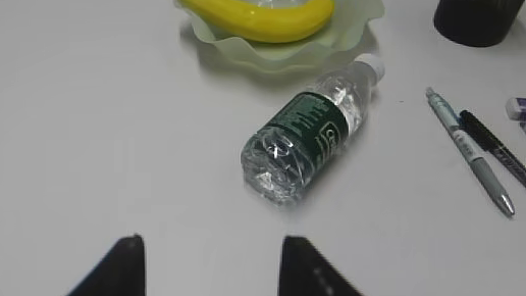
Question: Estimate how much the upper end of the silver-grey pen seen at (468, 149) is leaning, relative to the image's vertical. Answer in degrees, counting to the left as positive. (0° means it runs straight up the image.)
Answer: 33

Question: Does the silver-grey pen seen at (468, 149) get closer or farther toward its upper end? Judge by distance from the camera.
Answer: Farther

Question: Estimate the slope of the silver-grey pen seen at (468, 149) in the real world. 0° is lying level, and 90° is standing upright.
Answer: 1°

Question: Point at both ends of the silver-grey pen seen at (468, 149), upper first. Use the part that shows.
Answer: (428, 87) and (511, 216)

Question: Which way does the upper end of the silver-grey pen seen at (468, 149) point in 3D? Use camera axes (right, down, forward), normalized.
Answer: (-0.21, -0.75, 0.63)

